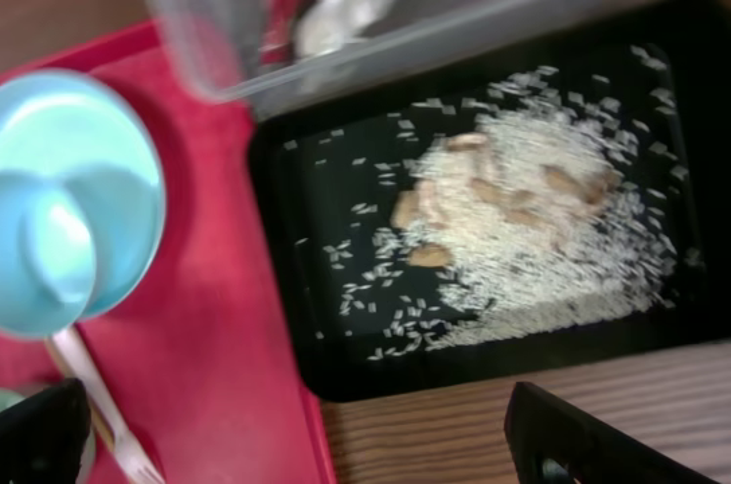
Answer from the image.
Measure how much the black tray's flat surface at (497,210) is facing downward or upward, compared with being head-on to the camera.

Down by 2°

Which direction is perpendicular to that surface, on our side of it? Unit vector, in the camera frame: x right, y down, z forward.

(-0.04, 0.11, -0.99)

